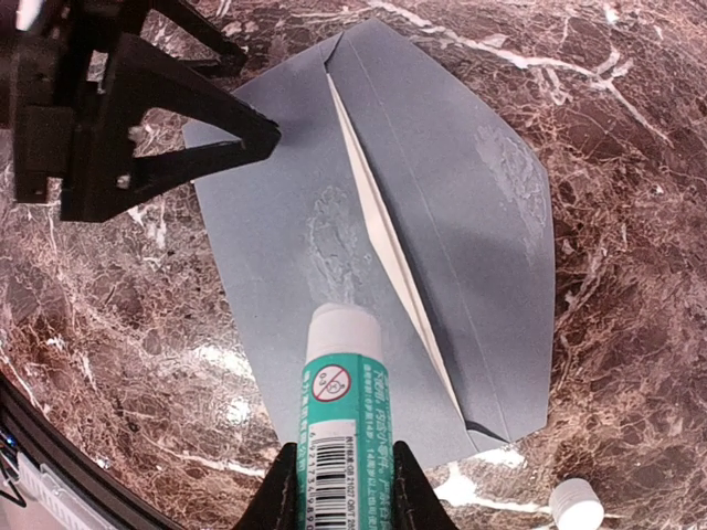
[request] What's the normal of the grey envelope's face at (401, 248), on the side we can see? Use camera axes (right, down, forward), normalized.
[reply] x=-0.24, y=-0.03, z=-0.97
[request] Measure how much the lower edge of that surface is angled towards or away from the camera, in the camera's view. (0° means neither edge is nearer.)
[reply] 4 deg towards the camera
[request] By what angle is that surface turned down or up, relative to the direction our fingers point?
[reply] 27 deg up
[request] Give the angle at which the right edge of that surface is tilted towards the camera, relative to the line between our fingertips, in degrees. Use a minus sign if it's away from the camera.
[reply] 15
